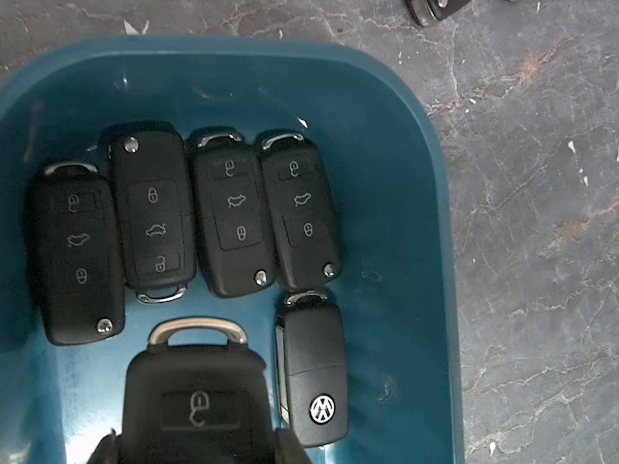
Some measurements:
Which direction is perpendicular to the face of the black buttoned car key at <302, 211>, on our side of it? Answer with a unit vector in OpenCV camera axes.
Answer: (0.47, -0.01, -0.88)
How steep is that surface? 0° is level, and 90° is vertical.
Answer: 4 deg
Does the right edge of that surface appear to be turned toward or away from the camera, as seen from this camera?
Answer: Away
